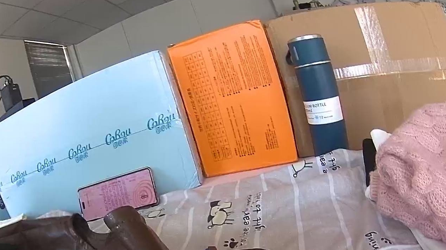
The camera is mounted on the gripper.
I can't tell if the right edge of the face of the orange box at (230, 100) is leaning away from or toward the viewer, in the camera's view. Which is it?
toward the viewer
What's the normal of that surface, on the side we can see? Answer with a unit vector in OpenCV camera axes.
x=-0.22, y=0.15, z=-0.96
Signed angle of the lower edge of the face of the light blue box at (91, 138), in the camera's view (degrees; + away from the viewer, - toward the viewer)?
7
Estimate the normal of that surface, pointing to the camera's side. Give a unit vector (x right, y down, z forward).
x=0.12, y=0.05, z=-0.99
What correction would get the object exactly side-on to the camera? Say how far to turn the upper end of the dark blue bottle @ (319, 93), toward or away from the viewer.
turn it away from the viewer by 3 deg
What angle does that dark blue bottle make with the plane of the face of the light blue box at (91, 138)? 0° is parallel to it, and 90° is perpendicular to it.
0 deg
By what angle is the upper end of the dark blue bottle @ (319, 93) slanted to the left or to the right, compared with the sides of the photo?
to the left by 15 deg
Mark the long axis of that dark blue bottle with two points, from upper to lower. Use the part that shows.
(300, 36) and (332, 153)
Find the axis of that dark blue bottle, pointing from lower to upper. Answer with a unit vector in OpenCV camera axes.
x=-0.30, y=-0.95, z=-0.08
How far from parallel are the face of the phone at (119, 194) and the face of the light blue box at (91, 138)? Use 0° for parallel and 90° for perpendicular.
25 deg
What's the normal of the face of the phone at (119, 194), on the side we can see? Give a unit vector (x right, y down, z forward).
x=0.00, y=-0.36, z=-0.93
